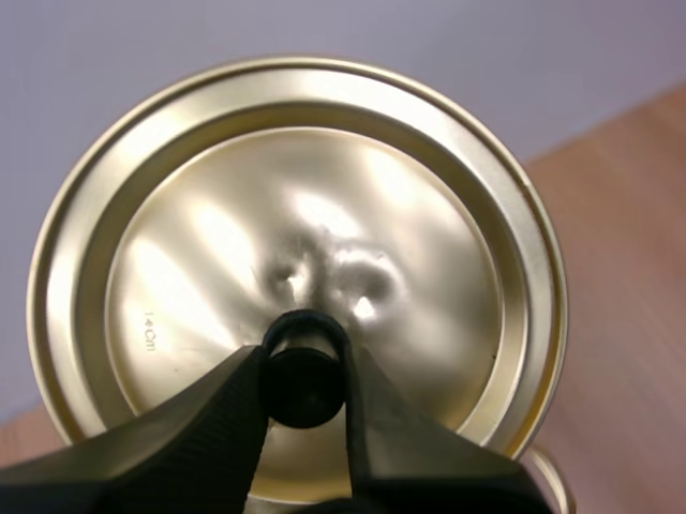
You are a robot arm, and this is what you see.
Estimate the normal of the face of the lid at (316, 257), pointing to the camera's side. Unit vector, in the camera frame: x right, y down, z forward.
x=0.02, y=0.00, z=-1.00
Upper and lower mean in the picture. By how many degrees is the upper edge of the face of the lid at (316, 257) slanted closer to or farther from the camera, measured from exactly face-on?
0 degrees
